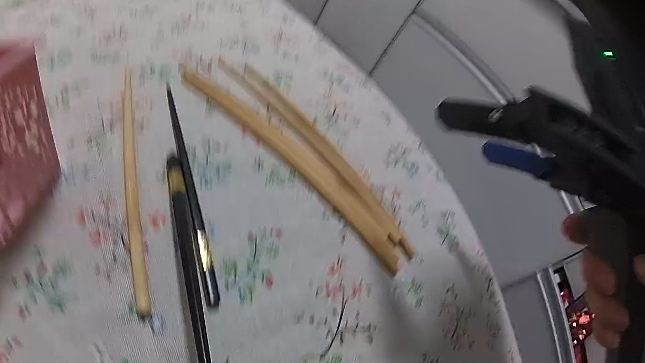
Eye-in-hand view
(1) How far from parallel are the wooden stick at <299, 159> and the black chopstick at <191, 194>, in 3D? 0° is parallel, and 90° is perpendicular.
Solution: 29°
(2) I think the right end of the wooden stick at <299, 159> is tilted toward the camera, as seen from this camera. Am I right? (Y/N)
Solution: Y
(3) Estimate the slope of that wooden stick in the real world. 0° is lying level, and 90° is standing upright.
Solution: 1°
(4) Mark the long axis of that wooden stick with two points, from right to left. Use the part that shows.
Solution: <401, 268> and <180, 71>
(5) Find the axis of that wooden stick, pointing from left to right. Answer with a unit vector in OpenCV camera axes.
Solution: [0.70, 0.69, -0.22]
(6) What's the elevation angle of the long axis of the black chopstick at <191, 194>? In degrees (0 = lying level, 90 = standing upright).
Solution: 2°
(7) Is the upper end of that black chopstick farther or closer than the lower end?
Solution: farther
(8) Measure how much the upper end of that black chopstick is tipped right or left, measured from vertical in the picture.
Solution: 13° left
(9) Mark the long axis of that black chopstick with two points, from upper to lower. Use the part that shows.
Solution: <167, 85> and <216, 307>
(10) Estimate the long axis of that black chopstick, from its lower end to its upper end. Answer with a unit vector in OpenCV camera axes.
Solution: [-0.33, -0.76, 0.56]
